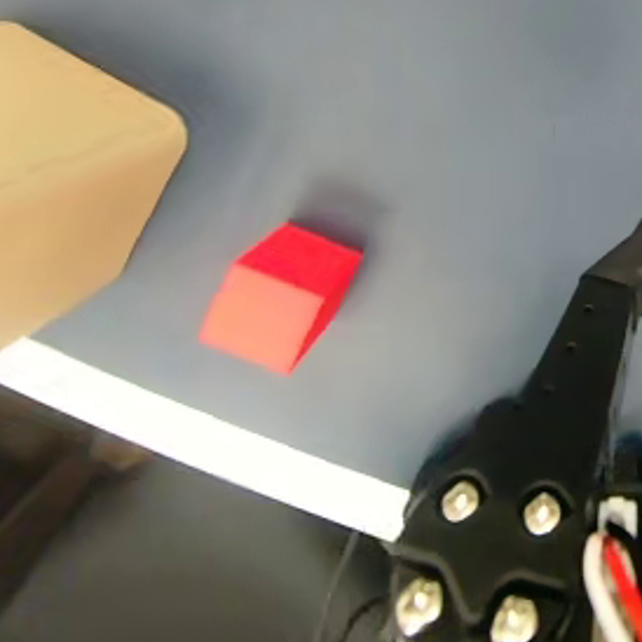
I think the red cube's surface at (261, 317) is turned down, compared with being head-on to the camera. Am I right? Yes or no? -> Yes
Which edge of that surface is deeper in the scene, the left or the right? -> Left
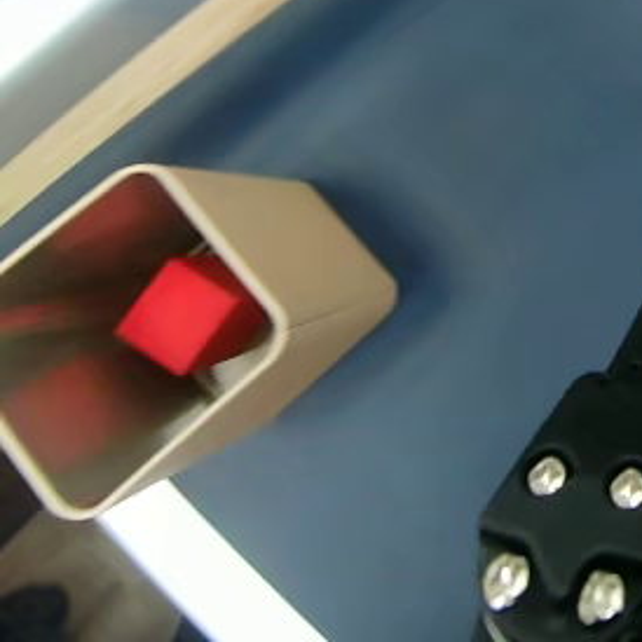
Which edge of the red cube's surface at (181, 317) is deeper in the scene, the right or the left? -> Left
